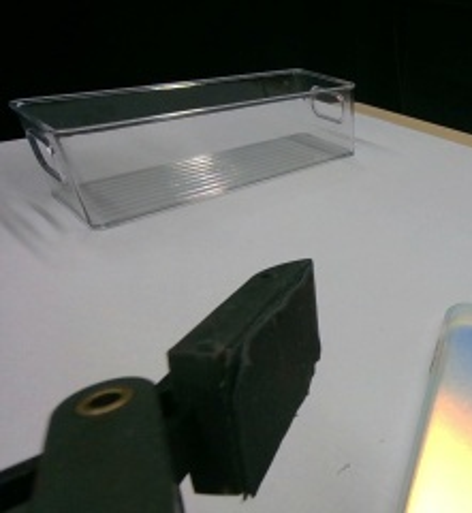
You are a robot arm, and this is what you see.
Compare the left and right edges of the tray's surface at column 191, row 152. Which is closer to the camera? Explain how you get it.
Normal (right, down, forward): [0.51, 0.40, -0.76]
Result: left

